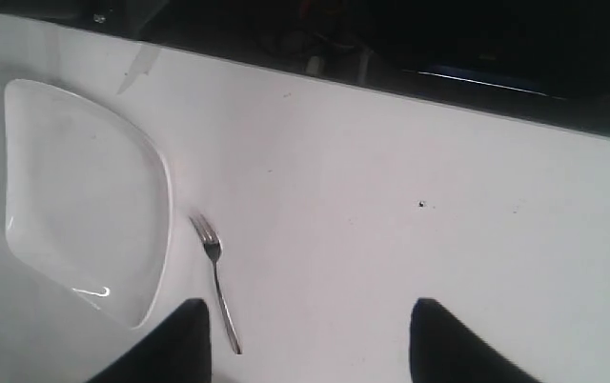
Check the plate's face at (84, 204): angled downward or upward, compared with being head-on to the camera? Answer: Downward
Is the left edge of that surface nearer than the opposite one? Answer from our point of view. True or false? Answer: False
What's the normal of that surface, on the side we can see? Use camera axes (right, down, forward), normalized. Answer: [-0.49, 0.24, -0.84]
